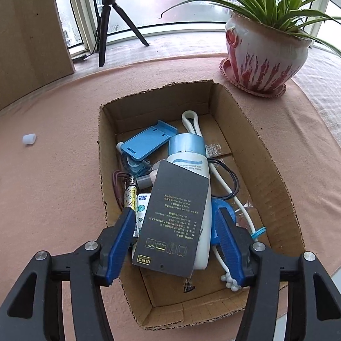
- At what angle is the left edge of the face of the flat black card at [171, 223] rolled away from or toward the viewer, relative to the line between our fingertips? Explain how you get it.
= Normal (right, down, forward): [-0.03, -0.42, -0.91]
Line between the fingertips: [1.00, 0.00, -0.02]
Result: away by 1 degree
